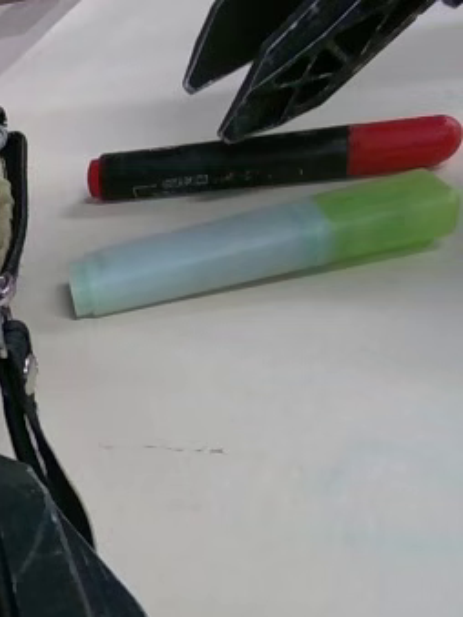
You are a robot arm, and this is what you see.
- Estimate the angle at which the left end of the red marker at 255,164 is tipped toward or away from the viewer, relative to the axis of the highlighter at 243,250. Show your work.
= Ends: left 88,182; right 461,141
Axis, right to left (right, down, forward): x=-1.00, y=-0.01, z=0.08
Other ends: left 72,292; right 458,197
Other axis, right to left: x=-0.96, y=0.20, z=-0.21
Result: 18 degrees away from the viewer.
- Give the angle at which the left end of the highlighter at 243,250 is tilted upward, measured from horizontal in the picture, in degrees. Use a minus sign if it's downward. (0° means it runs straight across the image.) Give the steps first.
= Ends: left 72,292; right 458,197
Result: -14
